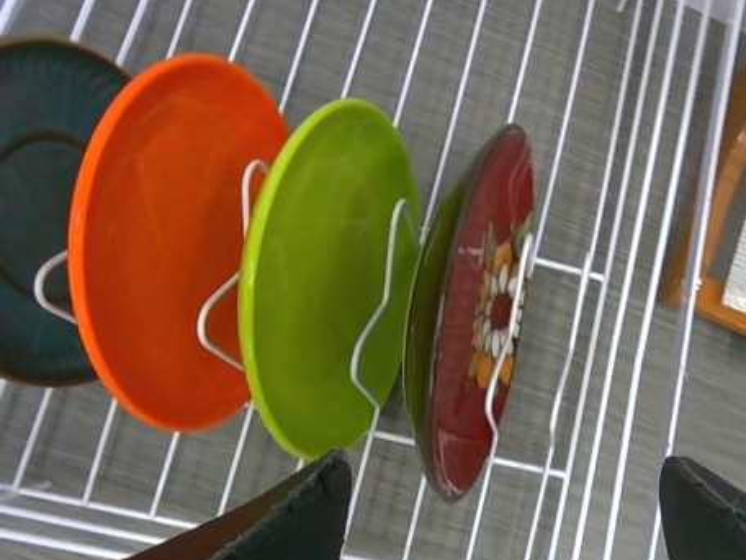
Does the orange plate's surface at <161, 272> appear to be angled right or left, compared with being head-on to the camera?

right

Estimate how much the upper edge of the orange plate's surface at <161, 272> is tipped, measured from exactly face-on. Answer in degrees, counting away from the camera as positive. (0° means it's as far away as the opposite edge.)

-6

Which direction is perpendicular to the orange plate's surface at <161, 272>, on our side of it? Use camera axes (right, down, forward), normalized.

x=0.91, y=0.09, z=-0.40

